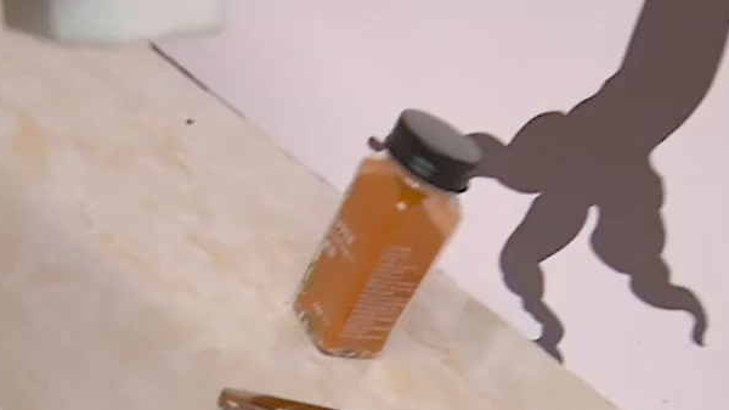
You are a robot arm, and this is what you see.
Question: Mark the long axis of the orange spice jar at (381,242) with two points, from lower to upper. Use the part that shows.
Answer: (325,351) and (444,120)

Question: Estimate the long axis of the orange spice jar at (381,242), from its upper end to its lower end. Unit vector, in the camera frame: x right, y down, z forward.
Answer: x=-0.44, y=0.84, z=0.31

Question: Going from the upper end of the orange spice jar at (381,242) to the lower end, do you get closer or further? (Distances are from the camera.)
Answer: Further

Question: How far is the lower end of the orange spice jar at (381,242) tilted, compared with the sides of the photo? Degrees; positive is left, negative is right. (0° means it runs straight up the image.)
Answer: 27

